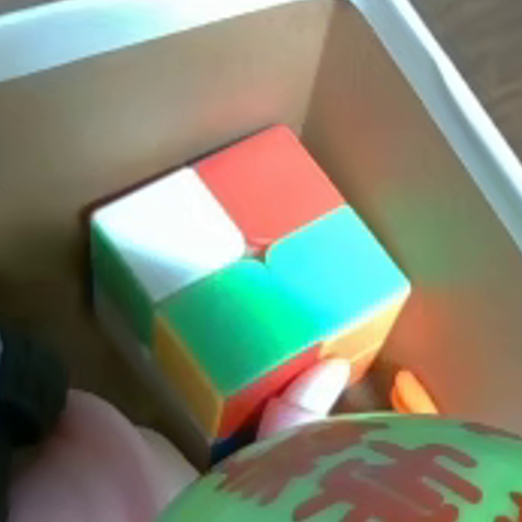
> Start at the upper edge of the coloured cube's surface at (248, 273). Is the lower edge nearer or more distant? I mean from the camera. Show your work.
Normal (right, down, forward): [0.09, -0.47, -0.88]
Result: nearer
